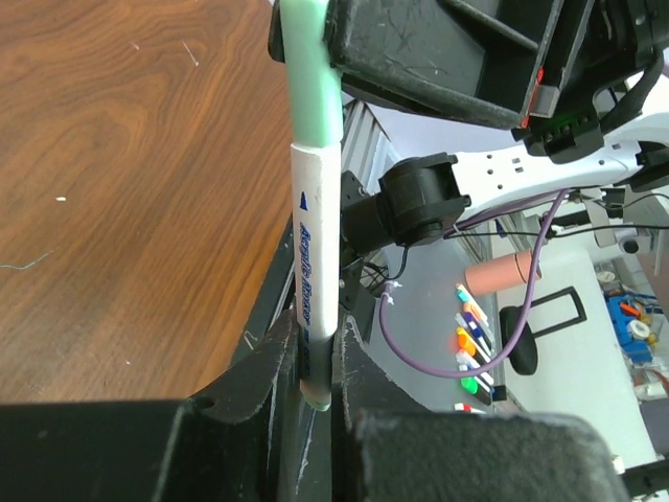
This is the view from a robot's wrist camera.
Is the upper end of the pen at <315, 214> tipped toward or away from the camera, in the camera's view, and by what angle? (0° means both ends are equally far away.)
Toward by 31°.
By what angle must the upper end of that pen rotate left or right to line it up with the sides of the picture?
Turn it right by 1°.
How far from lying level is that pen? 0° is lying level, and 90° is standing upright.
34°.
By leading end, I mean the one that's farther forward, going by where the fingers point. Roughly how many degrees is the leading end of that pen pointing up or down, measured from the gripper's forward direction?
Up by 72°.
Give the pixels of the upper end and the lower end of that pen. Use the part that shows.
<313, 0> and <318, 410>
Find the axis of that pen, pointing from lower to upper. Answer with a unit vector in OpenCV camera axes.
(0.01, -0.87, -0.49)
